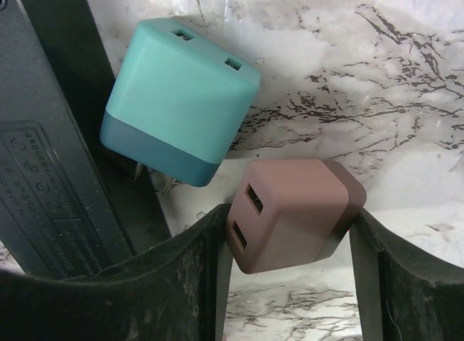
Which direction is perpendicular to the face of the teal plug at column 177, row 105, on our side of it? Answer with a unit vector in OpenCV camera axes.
(-0.13, 0.44, -0.89)
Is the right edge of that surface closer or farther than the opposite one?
closer
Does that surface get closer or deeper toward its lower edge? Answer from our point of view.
deeper
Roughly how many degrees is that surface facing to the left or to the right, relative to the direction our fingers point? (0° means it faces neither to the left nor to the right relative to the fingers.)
right by 5°
